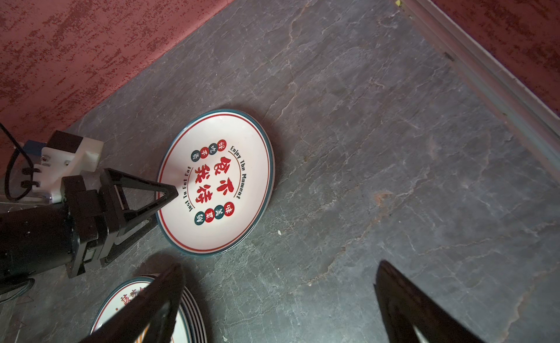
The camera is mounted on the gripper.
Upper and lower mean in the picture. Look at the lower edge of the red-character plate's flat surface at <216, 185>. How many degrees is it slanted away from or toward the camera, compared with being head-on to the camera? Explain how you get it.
Normal (right, down, forward): (-0.33, -0.25, -0.91)
Result: 14° toward
